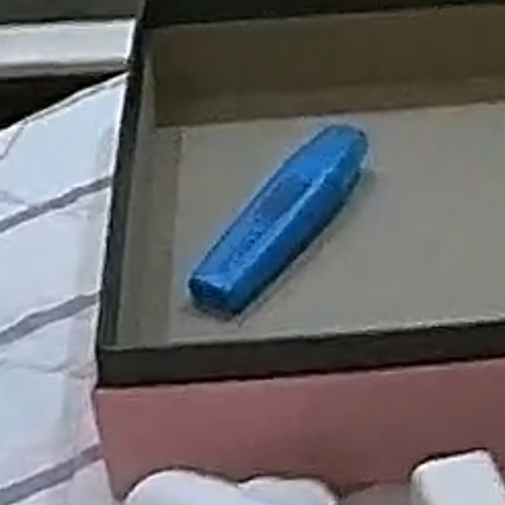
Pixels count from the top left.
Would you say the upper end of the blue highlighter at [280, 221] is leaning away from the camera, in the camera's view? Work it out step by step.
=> Ends: upper [362, 132]; lower [198, 309]
Axis, lower to upper (right, down, forward): [0.56, -0.60, 0.57]
Result: yes
